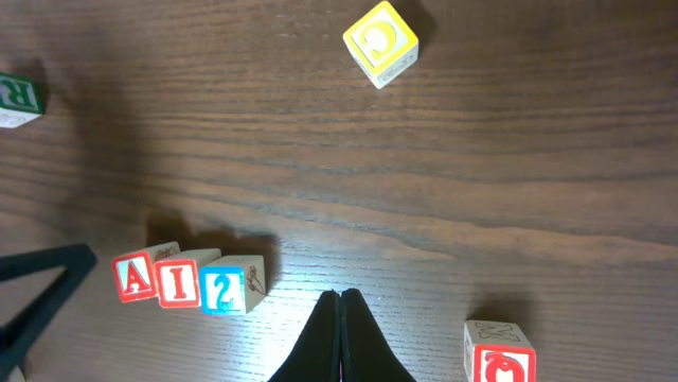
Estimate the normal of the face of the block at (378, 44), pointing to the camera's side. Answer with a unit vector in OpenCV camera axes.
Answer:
(-0.21, 0.08, -0.97)
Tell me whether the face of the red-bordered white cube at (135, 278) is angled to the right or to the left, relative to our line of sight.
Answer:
left
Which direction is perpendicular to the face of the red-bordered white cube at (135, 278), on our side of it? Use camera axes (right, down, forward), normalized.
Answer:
(-0.17, 0.06, -0.98)
